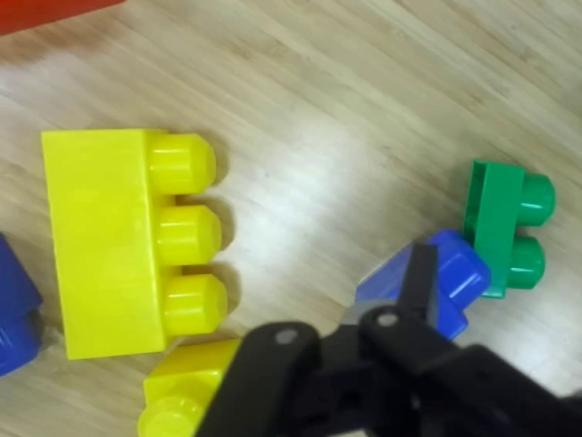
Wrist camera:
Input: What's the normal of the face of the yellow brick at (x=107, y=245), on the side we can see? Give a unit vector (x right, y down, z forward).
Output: [-0.15, 0.17, -0.97]
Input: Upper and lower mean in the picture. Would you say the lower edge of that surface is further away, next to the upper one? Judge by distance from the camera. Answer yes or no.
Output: Yes
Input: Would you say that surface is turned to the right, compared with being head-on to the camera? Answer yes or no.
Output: No
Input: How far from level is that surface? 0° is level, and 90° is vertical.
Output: 1 degree
